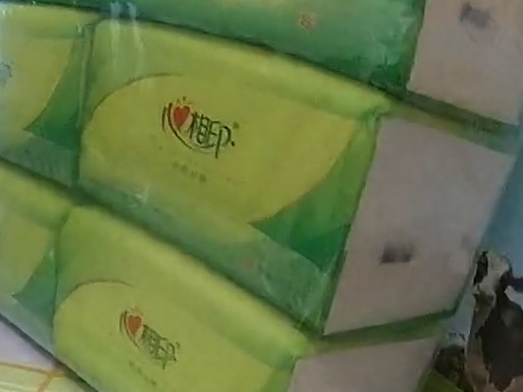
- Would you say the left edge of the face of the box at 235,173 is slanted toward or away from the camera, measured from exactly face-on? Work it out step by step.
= Normal (right, down, forward): x=-0.65, y=0.01, z=-0.76
Result: Away
